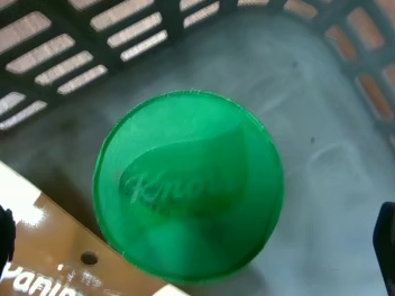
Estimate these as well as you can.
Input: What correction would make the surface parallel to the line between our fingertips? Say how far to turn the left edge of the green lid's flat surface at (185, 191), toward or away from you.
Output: 0 degrees
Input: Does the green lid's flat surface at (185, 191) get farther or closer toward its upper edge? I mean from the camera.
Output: Closer
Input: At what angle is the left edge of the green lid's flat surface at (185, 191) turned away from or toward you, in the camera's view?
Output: 2 degrees away from me
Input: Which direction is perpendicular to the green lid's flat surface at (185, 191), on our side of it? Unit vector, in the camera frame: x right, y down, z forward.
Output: x=0.00, y=0.08, z=-1.00
